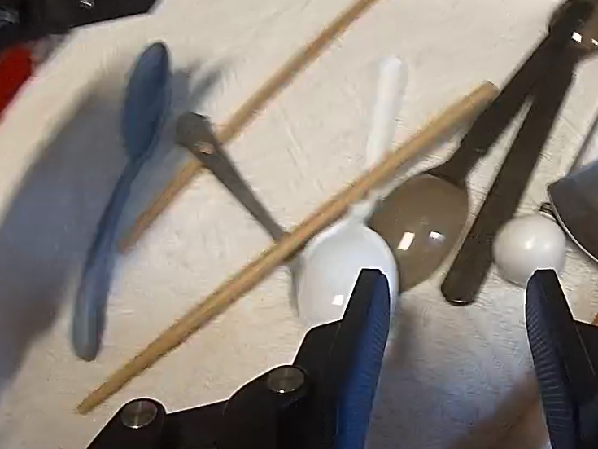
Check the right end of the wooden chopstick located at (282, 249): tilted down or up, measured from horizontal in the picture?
Up.
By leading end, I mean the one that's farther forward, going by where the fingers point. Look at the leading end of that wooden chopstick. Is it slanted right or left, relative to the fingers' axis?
Right.
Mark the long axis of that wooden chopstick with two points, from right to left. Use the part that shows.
(495, 86) and (79, 413)
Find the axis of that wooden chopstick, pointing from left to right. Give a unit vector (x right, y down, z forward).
(0.79, -0.61, 0.00)
